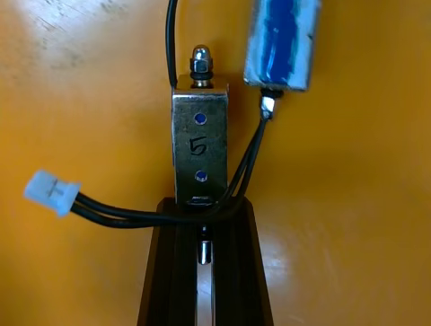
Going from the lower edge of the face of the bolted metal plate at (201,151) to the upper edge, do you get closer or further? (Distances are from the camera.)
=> Closer
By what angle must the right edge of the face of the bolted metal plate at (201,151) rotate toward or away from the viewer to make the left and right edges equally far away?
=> 0°
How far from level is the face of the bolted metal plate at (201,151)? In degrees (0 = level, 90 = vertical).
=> 6°
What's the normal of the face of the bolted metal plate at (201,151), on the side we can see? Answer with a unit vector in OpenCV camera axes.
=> [0.04, 0.52, -0.85]
